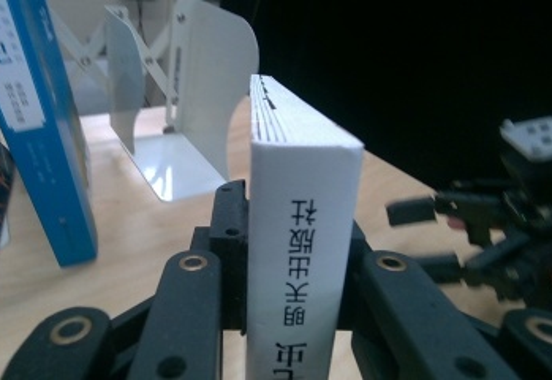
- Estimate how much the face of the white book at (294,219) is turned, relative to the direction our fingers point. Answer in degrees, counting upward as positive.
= -2
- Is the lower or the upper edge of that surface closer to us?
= upper
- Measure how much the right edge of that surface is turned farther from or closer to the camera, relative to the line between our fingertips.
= 0 degrees
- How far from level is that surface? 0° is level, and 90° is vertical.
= 75 degrees
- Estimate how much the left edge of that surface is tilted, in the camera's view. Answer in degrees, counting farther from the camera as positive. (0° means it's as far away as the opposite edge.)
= -10
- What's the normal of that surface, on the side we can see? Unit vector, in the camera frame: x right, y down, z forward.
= x=0.11, y=0.35, z=-0.93
